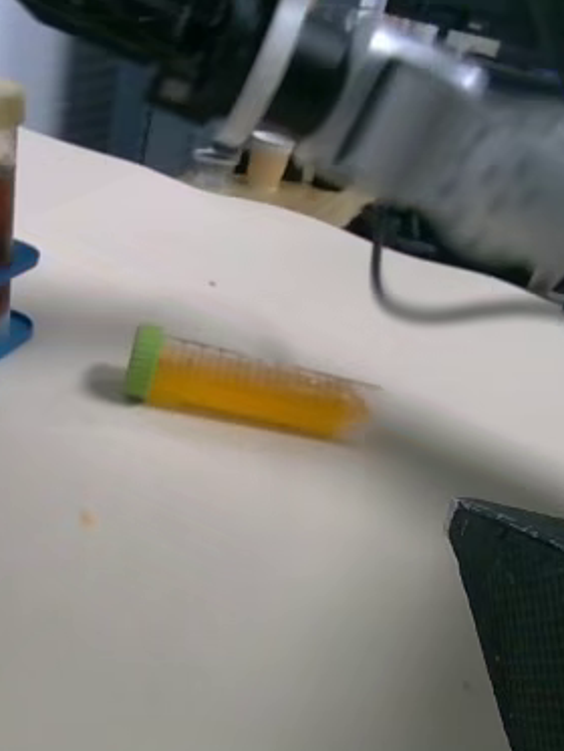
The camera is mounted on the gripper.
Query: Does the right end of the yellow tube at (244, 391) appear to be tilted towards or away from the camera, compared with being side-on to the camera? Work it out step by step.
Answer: Ends: right (367, 419); left (126, 363)
Axis, left to right (right, down, forward): (0.95, 0.24, 0.21)
Result: away from the camera
